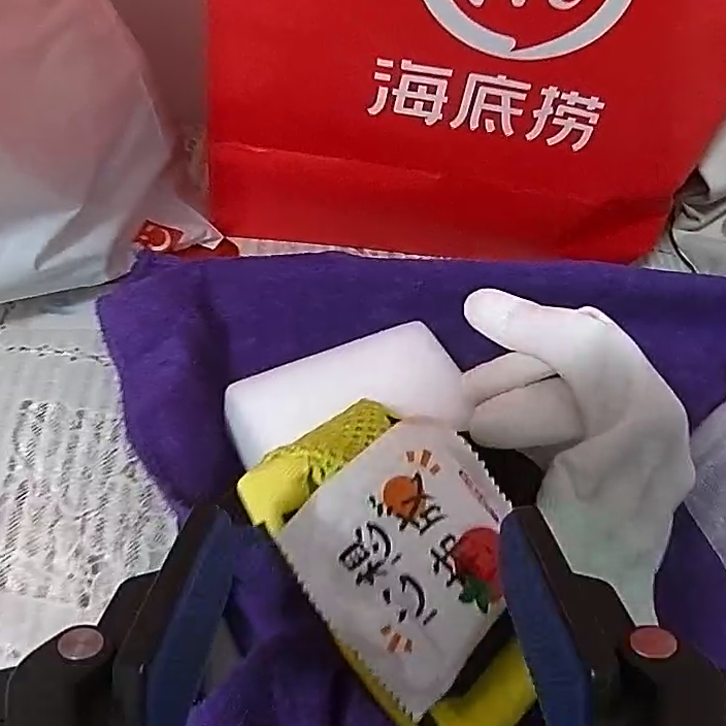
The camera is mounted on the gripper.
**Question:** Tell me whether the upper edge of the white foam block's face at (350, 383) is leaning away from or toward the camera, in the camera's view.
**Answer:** Away

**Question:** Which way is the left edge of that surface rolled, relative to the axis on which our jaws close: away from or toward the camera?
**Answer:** Toward

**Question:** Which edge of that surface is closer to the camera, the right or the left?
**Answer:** Left

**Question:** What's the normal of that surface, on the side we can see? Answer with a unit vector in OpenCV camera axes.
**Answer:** [0.20, -0.62, -0.76]

